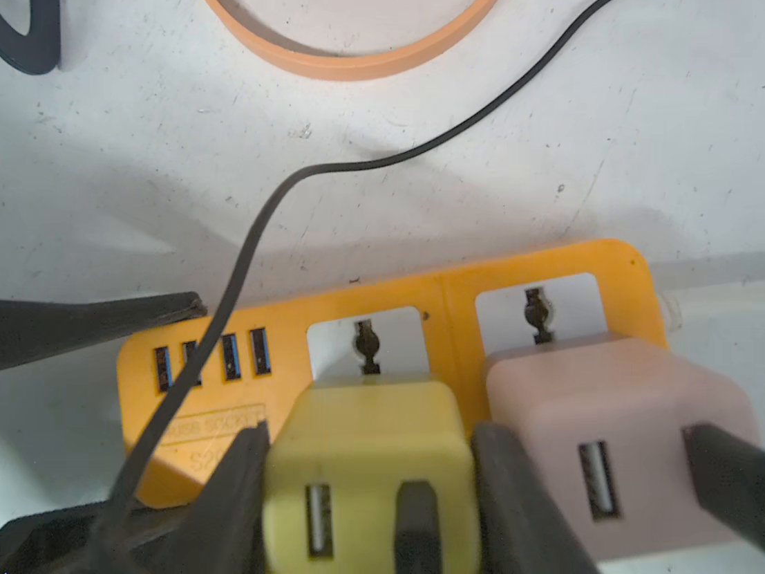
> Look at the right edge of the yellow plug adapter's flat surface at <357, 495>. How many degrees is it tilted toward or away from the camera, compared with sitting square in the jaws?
3° toward the camera.
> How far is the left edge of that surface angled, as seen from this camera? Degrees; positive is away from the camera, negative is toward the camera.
0
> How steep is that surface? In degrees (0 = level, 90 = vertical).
6°.
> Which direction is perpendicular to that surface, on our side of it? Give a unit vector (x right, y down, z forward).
x=0.06, y=0.00, z=-1.00
